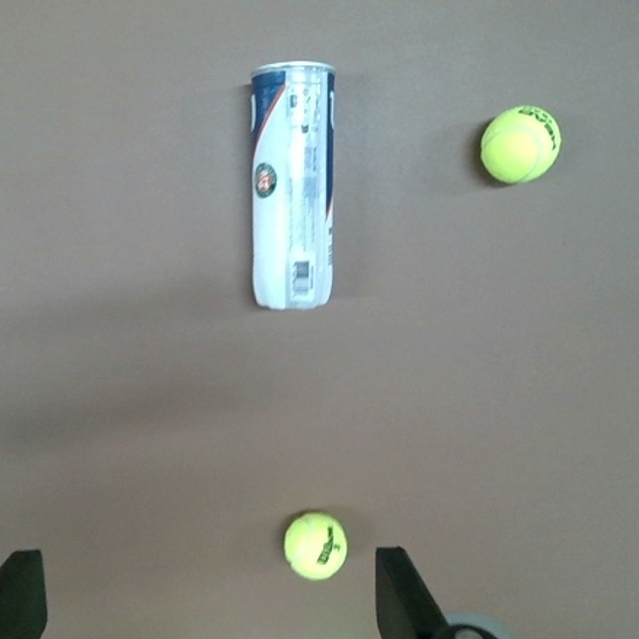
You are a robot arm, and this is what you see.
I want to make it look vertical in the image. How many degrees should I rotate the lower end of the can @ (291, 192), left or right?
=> 0°.
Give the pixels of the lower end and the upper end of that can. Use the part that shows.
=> (290, 309) and (292, 62)
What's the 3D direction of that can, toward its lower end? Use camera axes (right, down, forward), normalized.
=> x=-0.02, y=0.98, z=0.22
